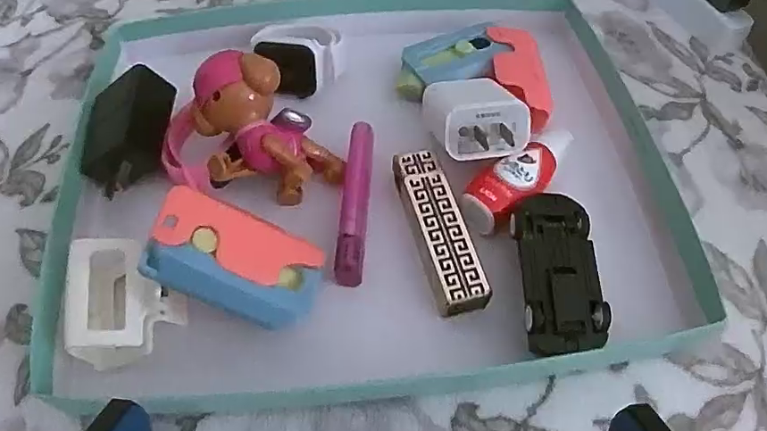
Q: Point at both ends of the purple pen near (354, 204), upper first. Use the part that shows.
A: (363, 121) and (346, 286)
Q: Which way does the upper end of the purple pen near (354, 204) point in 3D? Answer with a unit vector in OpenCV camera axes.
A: [0.05, -0.82, 0.57]
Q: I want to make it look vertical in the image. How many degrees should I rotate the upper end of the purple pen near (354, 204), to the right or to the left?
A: turn it 6 deg to the left
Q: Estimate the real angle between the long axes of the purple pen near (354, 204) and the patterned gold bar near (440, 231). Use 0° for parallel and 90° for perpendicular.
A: 19 deg
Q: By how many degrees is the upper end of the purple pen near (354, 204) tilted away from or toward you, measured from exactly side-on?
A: 36 deg away from me
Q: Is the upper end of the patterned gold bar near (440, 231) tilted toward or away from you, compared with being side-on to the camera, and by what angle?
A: 28 deg away from me
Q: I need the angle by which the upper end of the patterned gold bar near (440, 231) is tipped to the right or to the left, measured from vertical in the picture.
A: 21 deg to the left
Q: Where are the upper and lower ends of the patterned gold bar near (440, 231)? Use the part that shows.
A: (408, 149) and (471, 313)
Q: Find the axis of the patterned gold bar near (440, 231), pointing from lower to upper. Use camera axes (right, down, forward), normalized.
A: [-0.27, -0.81, 0.51]
